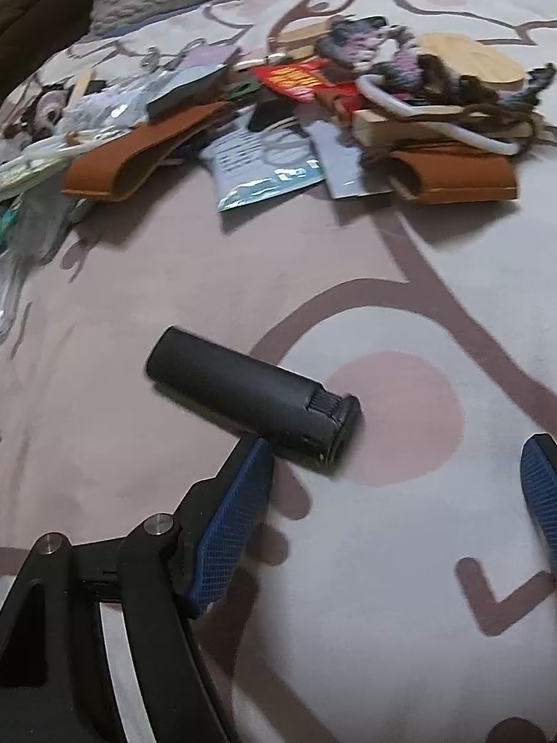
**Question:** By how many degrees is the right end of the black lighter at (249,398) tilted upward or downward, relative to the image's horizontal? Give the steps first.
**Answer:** Ends: right (351,442); left (151,348)
Result: down by 25°

